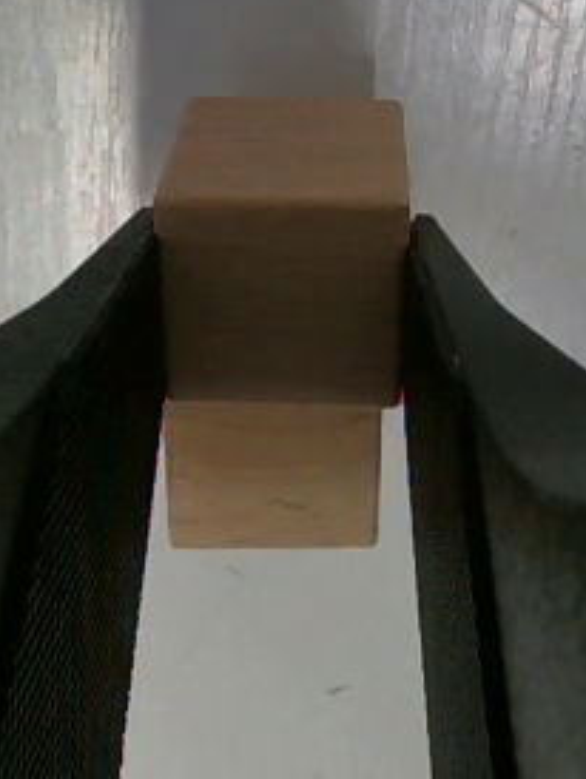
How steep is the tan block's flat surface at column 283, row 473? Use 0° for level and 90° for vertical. 3 degrees.
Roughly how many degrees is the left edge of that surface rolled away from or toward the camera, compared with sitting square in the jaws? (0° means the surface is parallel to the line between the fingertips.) 5 degrees toward the camera.
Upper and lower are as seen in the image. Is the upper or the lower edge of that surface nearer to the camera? The upper edge.
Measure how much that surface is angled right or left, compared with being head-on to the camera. 3 degrees right.
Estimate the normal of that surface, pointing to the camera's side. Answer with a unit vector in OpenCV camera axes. x=0.04, y=0.60, z=-0.80
